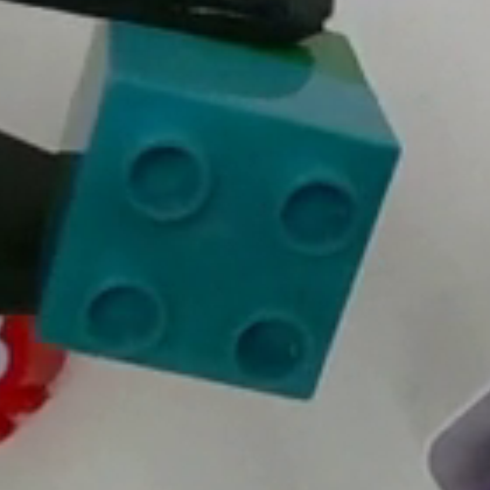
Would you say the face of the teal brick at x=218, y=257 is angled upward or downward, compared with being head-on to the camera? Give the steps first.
Normal (right, down, forward): [-0.03, 0.39, -0.92]
Result: downward
